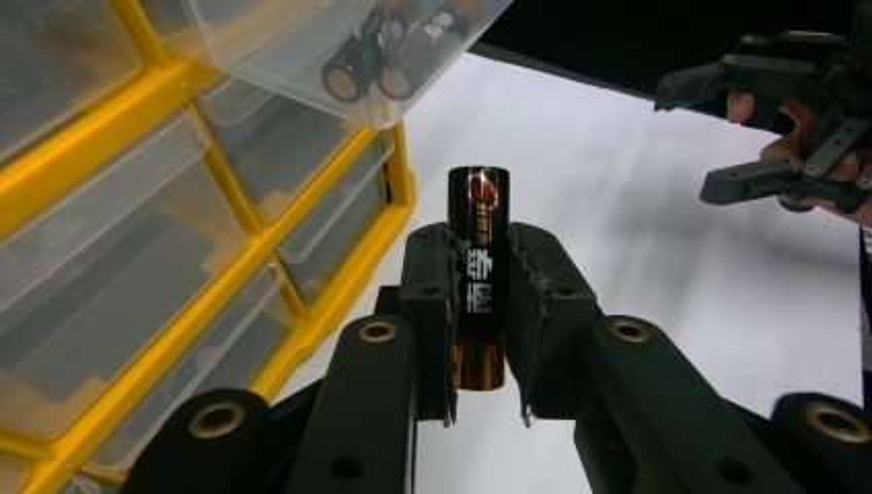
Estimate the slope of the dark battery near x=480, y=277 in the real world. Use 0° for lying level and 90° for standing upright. 40 deg.
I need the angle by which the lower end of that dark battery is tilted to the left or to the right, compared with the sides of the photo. 0 deg.
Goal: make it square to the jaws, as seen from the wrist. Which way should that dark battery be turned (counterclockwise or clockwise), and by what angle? 0 deg.
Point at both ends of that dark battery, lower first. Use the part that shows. x=480, y=390 and x=480, y=167
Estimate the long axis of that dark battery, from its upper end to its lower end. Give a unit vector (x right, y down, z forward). (0.01, 1.00, 0.07)
